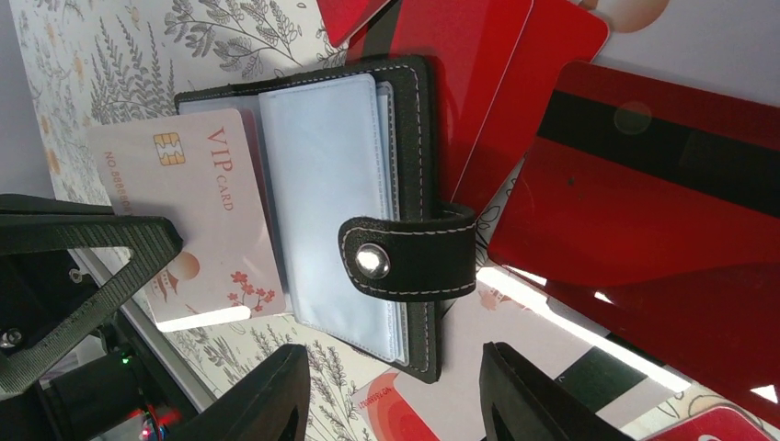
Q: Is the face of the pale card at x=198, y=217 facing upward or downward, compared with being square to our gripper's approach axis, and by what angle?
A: up by 6 degrees
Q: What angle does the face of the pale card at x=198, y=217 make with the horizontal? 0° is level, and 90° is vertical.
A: 46 degrees
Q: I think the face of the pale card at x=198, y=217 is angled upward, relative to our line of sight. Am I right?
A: no
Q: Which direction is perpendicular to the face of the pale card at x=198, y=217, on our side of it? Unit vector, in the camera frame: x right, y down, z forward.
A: [0.12, 0.31, -0.94]
